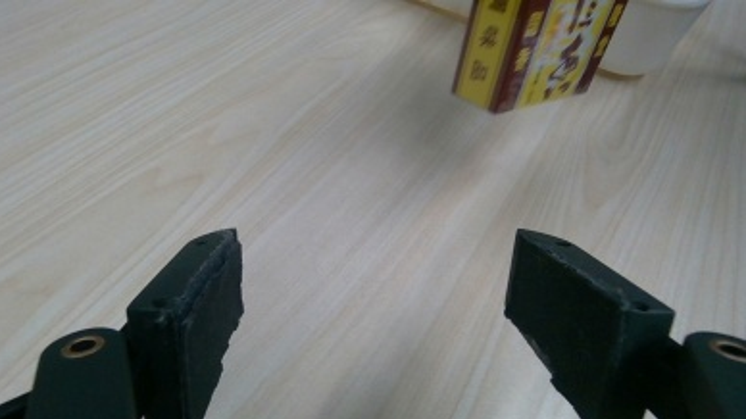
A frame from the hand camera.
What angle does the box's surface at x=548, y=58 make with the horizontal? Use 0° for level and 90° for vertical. 74°
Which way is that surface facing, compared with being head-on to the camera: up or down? down
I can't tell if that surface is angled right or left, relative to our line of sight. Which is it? right
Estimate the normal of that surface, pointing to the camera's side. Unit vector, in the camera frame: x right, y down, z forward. x=0.58, y=0.47, z=-0.66
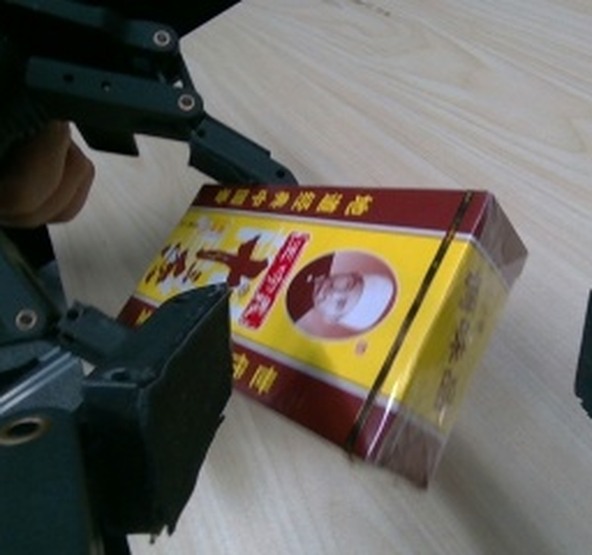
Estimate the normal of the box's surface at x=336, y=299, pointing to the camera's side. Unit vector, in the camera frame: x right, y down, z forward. x=-0.61, y=-0.49, z=-0.63
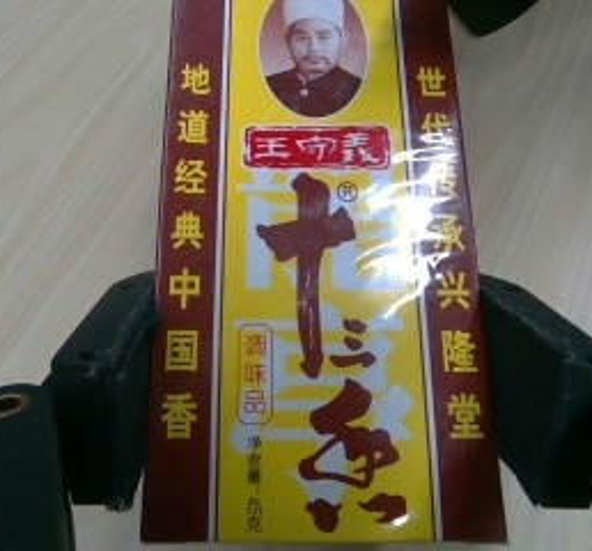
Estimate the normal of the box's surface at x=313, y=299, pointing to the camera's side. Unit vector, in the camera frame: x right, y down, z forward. x=0.07, y=-0.26, z=-0.96
